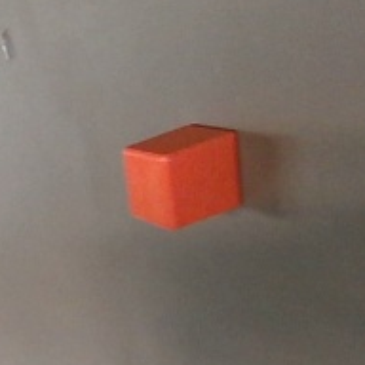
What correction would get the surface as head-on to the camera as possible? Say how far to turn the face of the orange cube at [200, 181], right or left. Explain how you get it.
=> Normal (right, down, forward): (0.54, 0.17, -0.83)
Result: Turn it 34 degrees left
